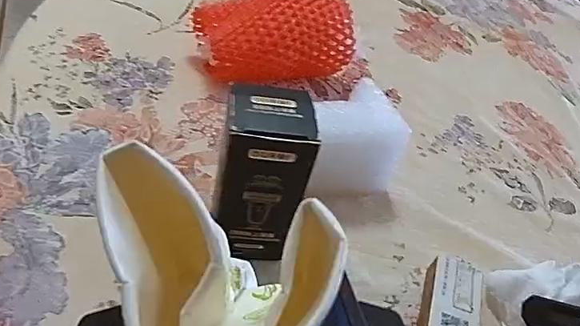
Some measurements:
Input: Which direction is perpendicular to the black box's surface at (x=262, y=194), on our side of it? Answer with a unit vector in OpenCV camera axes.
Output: (0.09, 0.65, -0.75)
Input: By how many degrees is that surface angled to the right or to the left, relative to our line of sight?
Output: Right by 4 deg
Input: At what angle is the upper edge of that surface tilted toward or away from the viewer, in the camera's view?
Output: Toward by 45 deg
